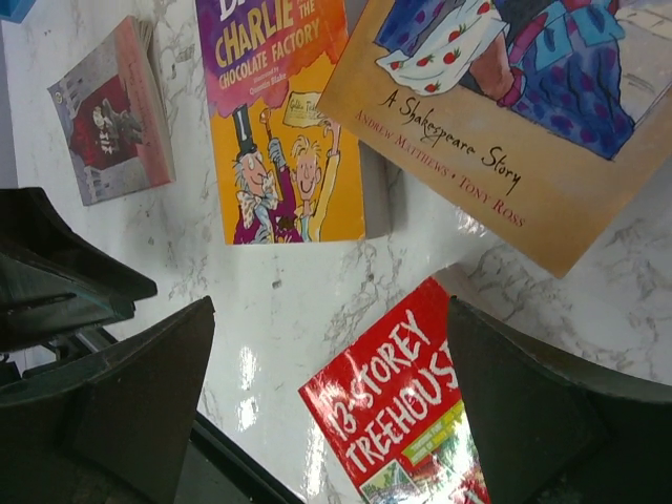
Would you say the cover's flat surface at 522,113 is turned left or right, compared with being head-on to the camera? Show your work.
Normal (right, down, forward): x=-0.59, y=0.02, z=-0.80
Result: left
